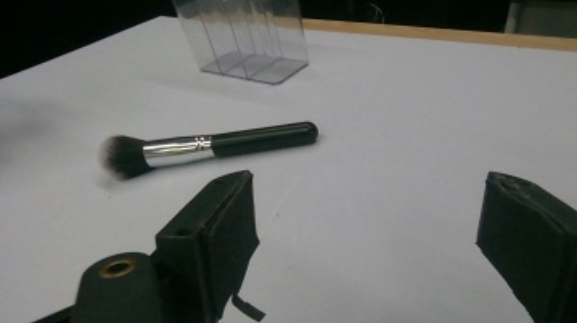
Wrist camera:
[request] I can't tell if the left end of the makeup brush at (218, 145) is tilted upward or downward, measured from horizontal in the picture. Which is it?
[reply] Down
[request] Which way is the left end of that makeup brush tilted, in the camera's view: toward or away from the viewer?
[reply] Away
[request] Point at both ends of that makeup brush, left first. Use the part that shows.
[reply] (102, 163) and (317, 131)
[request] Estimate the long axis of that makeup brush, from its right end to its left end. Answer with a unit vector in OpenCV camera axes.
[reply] x=-0.98, y=0.15, z=0.13
